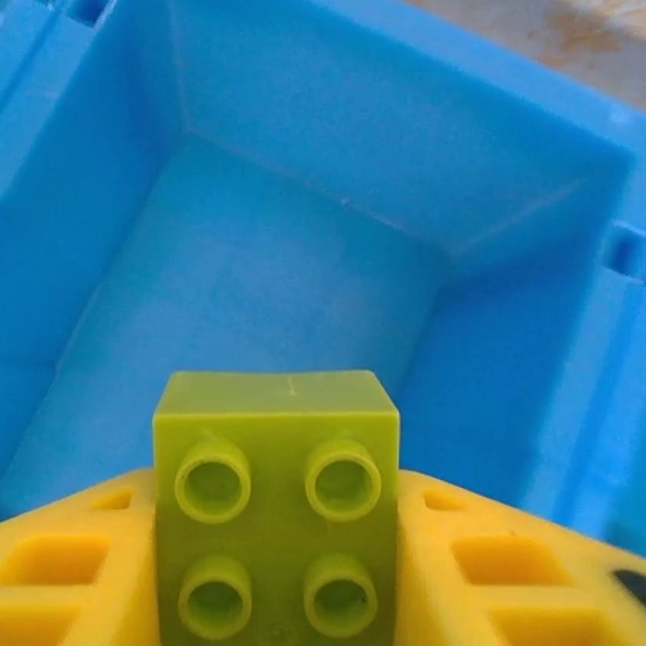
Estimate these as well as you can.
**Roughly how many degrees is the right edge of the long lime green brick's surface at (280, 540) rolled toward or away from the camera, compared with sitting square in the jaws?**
away from the camera by 2 deg

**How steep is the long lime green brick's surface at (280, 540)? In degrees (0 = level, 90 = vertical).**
17 deg

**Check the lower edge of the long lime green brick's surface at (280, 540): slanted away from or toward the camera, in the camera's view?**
away from the camera

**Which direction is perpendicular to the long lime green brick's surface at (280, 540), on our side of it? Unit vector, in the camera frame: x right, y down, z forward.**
[0.10, 0.18, -0.98]

